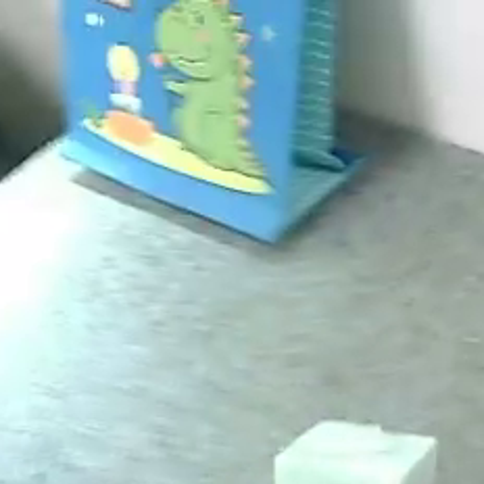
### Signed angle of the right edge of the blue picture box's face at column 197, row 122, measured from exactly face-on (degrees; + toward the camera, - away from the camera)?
44

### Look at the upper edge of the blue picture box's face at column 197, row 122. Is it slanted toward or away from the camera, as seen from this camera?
Toward.

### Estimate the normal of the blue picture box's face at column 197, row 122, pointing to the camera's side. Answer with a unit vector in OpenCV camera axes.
[-0.66, 0.21, -0.72]

